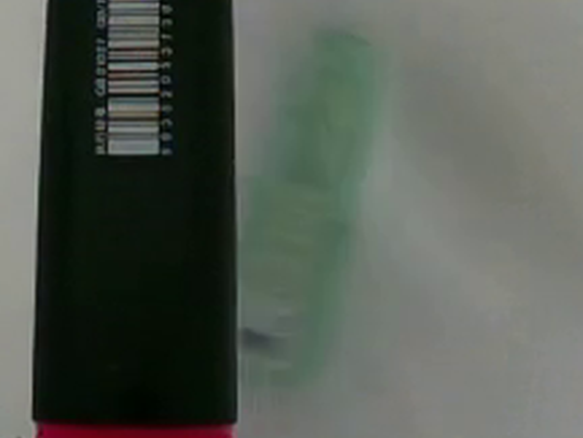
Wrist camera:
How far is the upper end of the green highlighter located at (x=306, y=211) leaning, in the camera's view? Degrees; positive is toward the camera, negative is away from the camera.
-1
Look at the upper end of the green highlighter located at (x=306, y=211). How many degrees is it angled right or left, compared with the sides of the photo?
10 deg right.
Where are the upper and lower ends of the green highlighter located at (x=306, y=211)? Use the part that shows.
(x=338, y=29) and (x=275, y=387)
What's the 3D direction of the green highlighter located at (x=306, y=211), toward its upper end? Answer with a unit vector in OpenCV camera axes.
[0.17, -0.99, 0.02]
